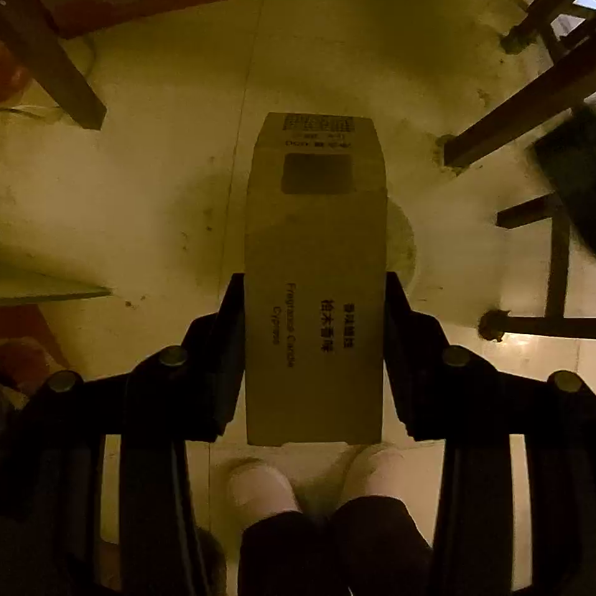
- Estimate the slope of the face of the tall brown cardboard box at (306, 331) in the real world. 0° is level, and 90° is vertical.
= 14°
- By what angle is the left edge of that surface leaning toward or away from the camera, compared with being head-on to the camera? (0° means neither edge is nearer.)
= Toward the camera by 1°
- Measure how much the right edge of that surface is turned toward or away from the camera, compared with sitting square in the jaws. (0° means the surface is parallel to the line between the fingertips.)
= Away from the camera by 2°
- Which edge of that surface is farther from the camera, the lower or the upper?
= The lower edge
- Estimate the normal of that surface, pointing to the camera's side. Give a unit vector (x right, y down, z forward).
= [0.00, 0.22, -0.98]
